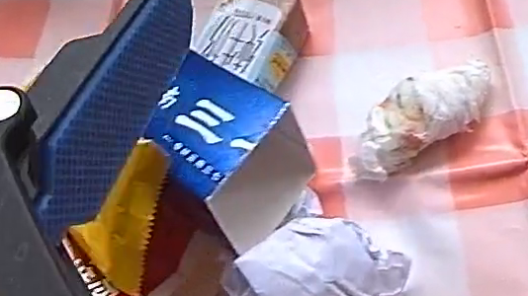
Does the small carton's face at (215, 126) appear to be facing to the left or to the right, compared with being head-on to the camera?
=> To the left.
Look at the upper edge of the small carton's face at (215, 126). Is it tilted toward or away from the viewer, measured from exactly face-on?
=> Away from the viewer.
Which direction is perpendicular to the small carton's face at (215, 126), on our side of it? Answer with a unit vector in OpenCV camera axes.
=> (-0.34, -0.55, -0.76)
